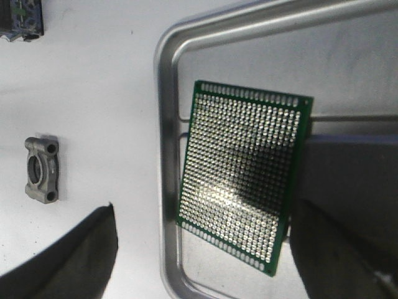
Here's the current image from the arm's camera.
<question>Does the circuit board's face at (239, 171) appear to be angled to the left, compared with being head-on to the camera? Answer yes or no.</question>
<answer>yes</answer>
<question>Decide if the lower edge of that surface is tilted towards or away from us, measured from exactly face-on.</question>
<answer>away</answer>
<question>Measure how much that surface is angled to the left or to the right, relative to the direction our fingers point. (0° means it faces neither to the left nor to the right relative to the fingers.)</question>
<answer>39 degrees left</answer>
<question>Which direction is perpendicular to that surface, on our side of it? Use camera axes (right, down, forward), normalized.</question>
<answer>x=-0.62, y=0.09, z=-0.78</answer>
